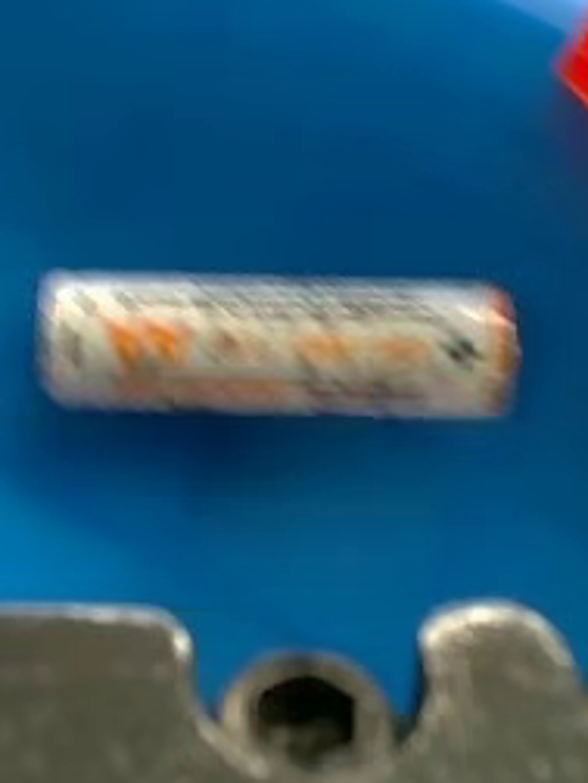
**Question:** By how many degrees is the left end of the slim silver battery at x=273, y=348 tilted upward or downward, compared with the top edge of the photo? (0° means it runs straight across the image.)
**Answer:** 2 degrees upward

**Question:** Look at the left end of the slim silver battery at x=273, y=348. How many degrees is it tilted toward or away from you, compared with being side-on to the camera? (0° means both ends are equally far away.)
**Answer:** 2 degrees toward me

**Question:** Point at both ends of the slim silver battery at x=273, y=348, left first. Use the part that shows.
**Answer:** x=37, y=341 and x=518, y=354

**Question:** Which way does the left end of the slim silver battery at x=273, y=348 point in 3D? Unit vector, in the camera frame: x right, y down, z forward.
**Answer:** [-1.00, -0.02, -0.05]

